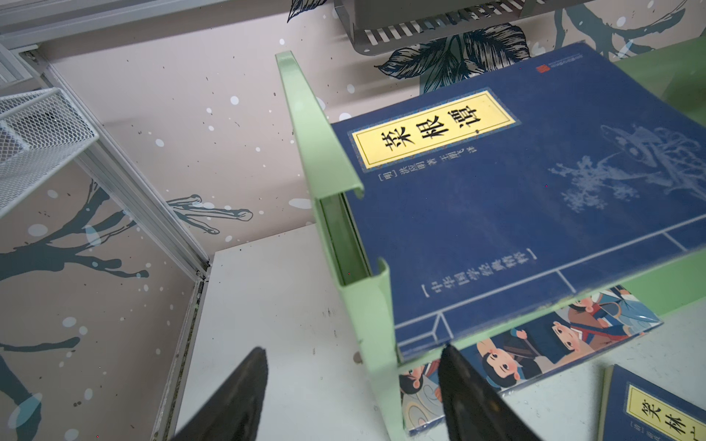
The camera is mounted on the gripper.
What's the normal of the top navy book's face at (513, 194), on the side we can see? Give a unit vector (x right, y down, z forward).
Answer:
[-0.10, -0.54, -0.83]
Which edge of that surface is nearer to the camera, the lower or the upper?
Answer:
lower
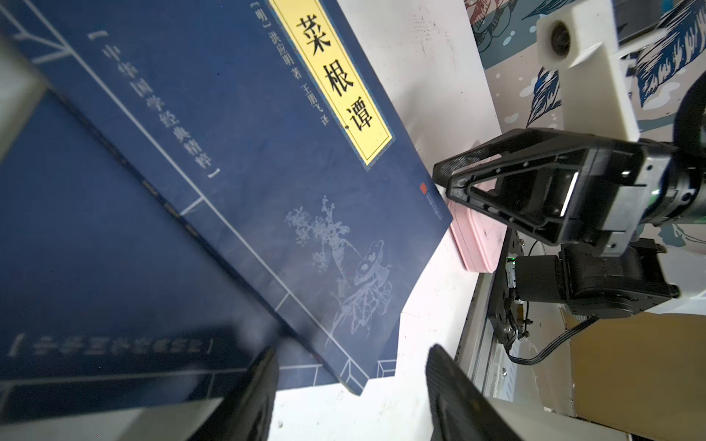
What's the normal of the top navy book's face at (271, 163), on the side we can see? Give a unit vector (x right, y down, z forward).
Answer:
[0.65, -0.08, -0.75]
